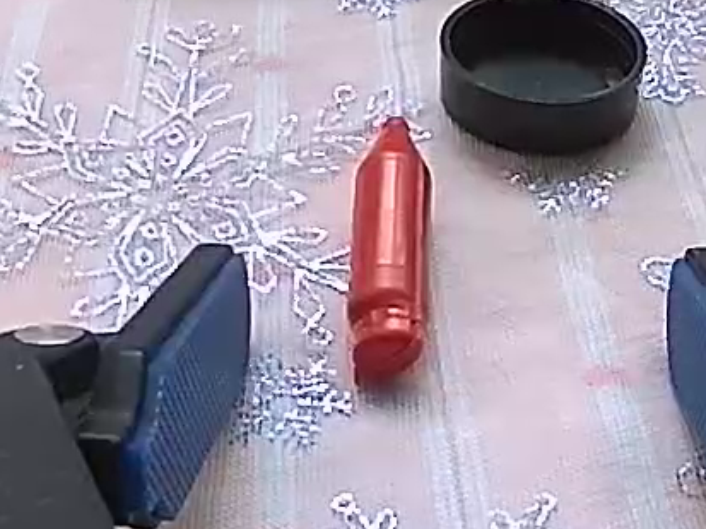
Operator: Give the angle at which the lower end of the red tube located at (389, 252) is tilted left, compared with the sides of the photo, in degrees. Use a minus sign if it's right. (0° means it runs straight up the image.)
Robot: 2
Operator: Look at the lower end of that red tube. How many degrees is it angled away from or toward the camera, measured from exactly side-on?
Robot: 45 degrees toward
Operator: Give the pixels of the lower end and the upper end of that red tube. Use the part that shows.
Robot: (385, 385) and (393, 118)
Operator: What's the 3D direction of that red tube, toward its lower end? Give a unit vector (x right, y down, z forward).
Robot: (-0.05, 0.72, -0.69)
